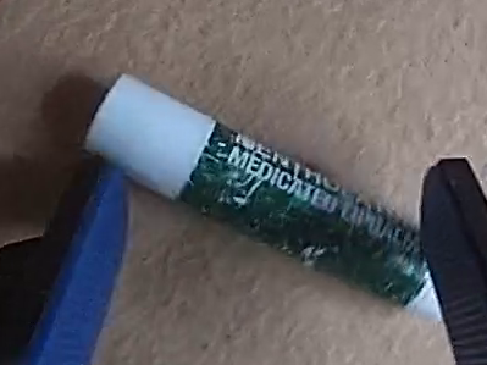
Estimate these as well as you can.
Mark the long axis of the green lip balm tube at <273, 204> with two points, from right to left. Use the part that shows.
<455, 293> and <94, 105>
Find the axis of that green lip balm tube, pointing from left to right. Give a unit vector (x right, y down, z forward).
x=0.88, y=0.47, z=0.11
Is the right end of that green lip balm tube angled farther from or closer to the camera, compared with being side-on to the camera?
Farther.
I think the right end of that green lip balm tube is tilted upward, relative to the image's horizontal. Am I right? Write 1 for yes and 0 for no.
0
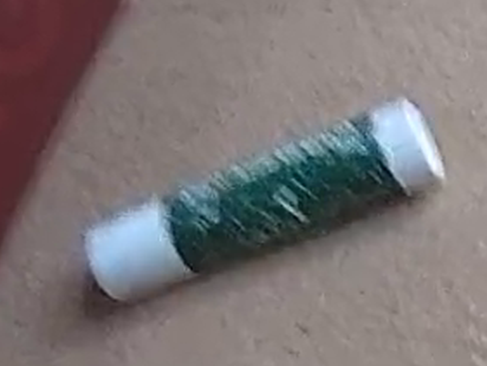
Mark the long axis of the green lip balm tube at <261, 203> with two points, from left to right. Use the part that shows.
<90, 272> and <433, 137>
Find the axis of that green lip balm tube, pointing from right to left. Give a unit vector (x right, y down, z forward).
x=-0.90, y=0.35, z=0.27
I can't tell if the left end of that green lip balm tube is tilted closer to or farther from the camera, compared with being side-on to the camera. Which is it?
Farther.
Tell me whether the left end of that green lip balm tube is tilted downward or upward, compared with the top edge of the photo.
Down.
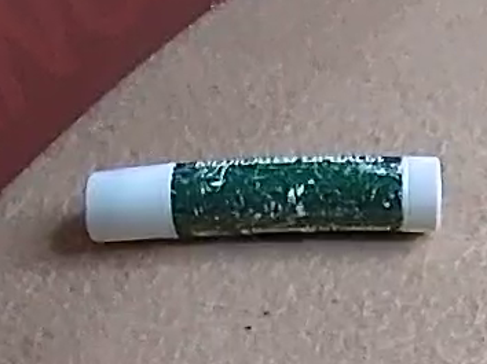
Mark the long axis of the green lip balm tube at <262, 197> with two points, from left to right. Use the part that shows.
<85, 210> and <440, 195>
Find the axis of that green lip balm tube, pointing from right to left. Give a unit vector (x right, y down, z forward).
x=-0.99, y=0.04, z=0.14
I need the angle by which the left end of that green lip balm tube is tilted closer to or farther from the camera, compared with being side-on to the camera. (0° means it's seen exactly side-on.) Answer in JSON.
{"direction": "farther", "degrees": 7}
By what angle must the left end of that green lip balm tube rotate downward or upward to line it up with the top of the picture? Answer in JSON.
{"turn": "up", "degrees": 3}
